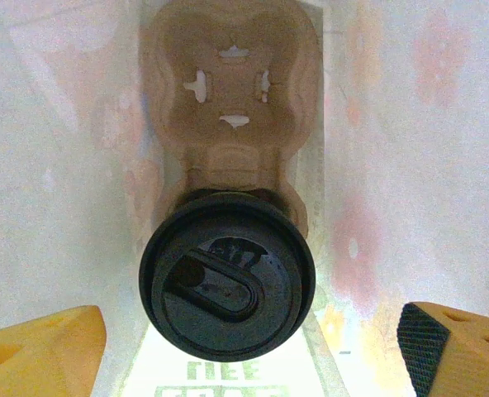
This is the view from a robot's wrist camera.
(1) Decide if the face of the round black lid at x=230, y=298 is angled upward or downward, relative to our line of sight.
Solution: Down.
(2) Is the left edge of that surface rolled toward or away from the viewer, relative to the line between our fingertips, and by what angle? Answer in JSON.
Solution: {"direction": "none", "degrees": 0}
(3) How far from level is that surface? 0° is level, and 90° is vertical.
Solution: 3 degrees.
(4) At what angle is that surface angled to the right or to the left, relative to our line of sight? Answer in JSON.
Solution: {"direction": "left", "degrees": 4}
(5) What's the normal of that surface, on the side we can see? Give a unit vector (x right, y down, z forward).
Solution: (-0.01, 0.24, -0.97)
